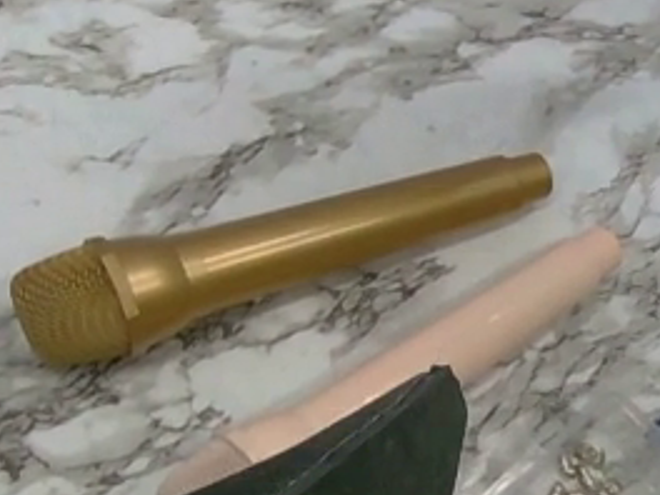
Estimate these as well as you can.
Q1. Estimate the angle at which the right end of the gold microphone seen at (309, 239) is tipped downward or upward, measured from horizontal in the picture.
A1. 17° up.

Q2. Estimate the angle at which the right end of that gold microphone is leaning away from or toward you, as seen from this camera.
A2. 21° away.

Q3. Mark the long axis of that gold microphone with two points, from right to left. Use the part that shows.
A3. (549, 168) and (23, 326)

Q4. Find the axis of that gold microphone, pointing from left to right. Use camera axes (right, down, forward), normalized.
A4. [0.89, -0.30, 0.36]

